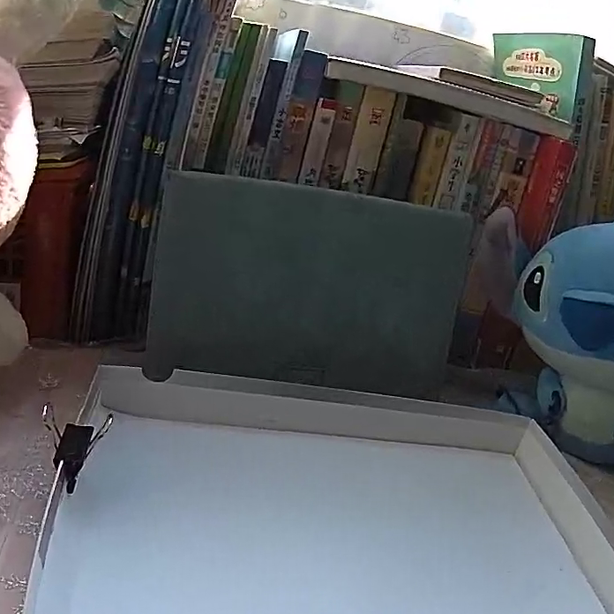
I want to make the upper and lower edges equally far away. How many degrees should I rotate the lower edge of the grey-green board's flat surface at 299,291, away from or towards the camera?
turn it 6° towards the camera
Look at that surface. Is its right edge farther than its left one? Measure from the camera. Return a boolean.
true
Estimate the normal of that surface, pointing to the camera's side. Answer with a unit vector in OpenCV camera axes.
[0.19, 0.12, -0.97]
